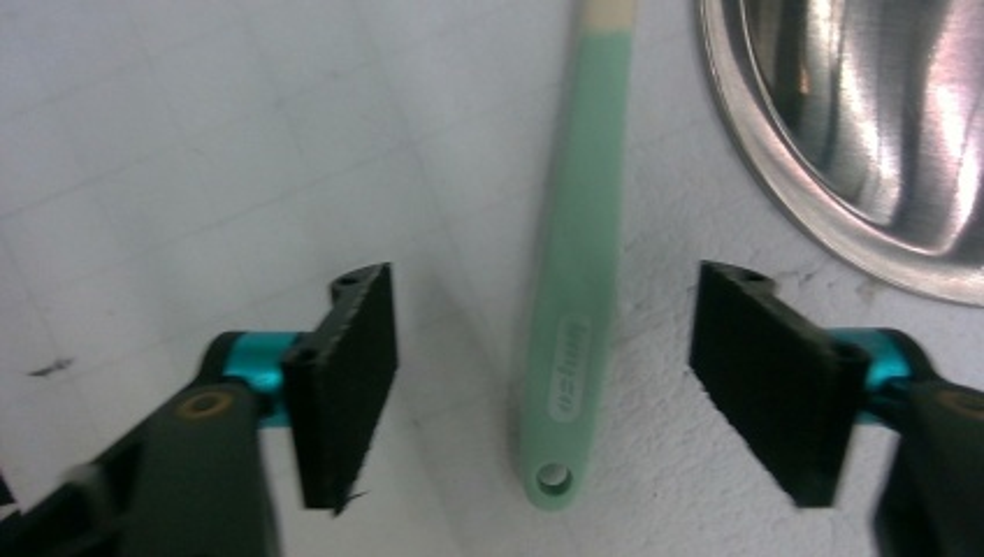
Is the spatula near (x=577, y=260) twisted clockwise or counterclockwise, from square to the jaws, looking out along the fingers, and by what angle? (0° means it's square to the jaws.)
6° clockwise
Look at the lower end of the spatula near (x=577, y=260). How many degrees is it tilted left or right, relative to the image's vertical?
7° left
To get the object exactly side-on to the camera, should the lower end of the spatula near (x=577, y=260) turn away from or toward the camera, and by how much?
turn it 1° toward the camera
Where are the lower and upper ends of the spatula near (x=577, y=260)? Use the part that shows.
(x=546, y=508) and (x=609, y=0)
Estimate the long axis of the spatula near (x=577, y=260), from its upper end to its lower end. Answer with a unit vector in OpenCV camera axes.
(-0.11, 0.99, 0.07)
